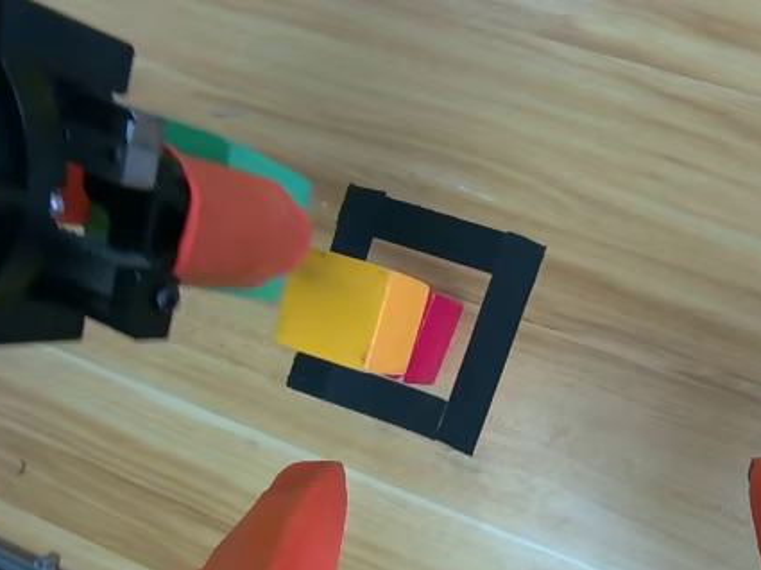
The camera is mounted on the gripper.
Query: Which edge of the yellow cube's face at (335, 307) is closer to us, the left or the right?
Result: Right.
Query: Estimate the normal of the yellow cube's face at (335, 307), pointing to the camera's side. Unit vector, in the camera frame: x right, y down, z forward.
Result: [-0.36, -0.18, -0.91]
